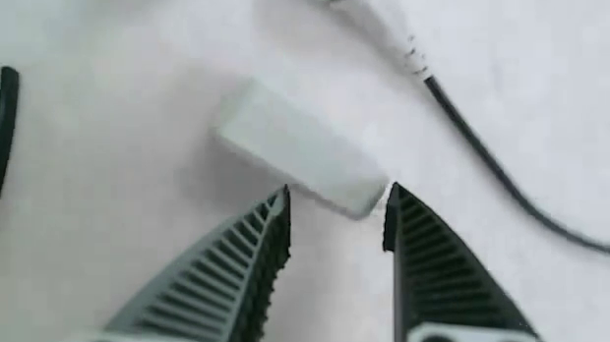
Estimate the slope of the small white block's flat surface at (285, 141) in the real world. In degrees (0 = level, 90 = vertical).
8°
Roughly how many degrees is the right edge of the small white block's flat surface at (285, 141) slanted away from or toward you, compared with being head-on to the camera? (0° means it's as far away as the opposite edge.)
away by 4°
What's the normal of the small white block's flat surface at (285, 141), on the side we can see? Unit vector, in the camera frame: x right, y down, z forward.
[0.11, 0.02, -0.99]
